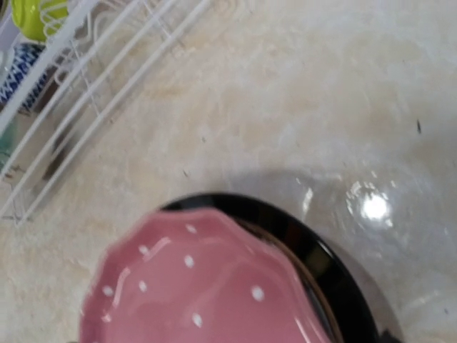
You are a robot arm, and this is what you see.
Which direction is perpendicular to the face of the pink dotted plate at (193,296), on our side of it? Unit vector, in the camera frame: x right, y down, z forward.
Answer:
x=-0.59, y=-0.24, z=-0.77
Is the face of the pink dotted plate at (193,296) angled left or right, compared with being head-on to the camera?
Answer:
Left.
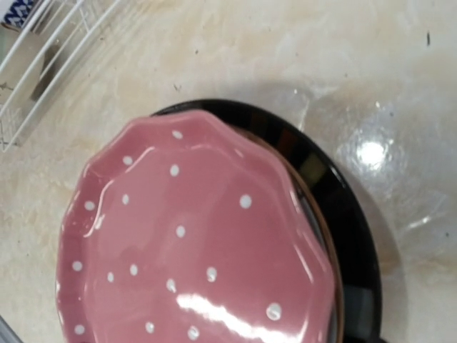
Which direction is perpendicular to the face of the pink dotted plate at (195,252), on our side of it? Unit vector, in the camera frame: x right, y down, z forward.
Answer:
x=-0.58, y=-0.13, z=-0.80
